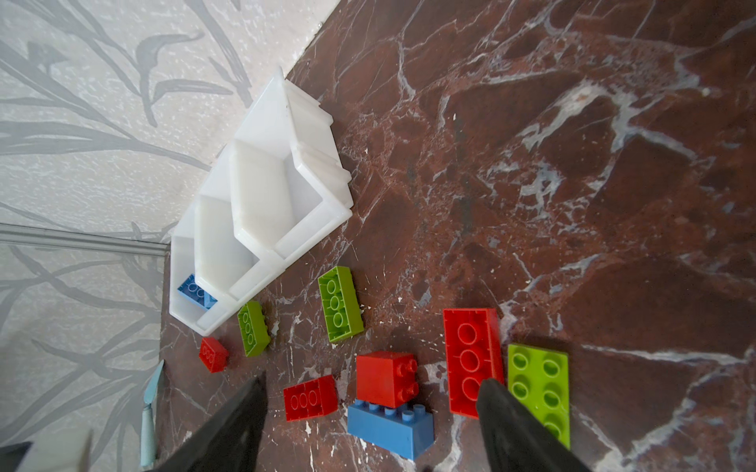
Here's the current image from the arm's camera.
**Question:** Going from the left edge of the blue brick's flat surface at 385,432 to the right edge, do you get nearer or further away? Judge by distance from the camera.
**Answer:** Nearer

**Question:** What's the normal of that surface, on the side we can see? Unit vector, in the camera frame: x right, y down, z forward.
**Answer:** x=-0.62, y=-0.15, z=-0.77

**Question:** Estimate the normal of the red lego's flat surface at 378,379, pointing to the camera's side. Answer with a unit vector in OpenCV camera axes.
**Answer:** x=-0.62, y=-0.17, z=-0.77

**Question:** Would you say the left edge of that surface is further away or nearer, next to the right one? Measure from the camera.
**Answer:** Further away

